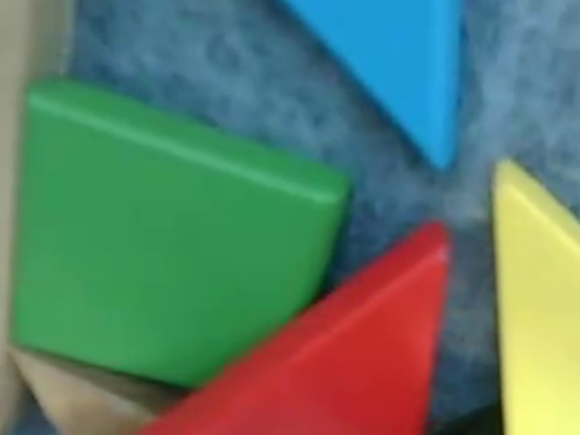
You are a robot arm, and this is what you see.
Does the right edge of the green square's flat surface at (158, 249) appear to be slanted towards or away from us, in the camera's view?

Towards.

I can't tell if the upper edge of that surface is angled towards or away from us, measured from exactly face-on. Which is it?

Towards.

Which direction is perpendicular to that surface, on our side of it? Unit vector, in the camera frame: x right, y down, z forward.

[-0.34, 0.42, -0.84]

